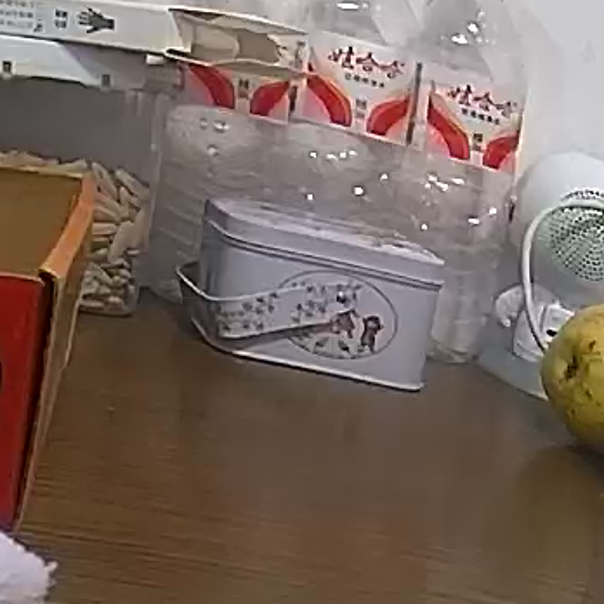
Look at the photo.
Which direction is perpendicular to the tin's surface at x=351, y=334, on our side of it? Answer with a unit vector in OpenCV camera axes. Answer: x=0.28, y=0.15, z=-0.95
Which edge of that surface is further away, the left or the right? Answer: right
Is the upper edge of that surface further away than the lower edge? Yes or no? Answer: no
